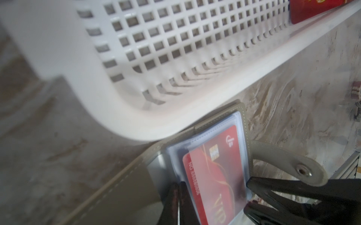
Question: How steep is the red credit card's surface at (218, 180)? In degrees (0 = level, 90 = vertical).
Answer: 5°.

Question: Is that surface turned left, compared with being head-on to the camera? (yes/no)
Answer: No.

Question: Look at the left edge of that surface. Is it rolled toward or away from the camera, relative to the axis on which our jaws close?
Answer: Toward.

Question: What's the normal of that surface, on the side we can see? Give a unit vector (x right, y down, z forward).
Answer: [0.49, 0.03, -0.87]

